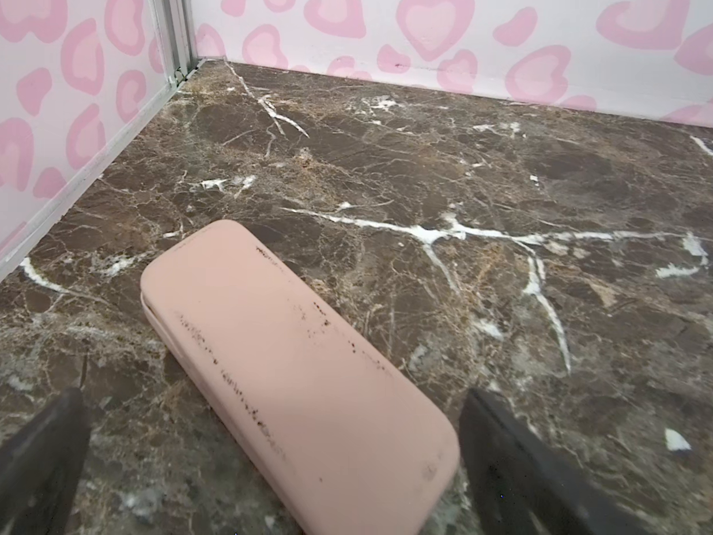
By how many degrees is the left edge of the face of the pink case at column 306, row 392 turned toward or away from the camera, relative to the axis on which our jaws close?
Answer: 0°.
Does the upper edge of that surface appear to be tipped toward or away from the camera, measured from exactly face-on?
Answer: Away.
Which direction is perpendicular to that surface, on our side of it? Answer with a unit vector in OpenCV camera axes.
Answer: (0.16, -0.62, -0.77)
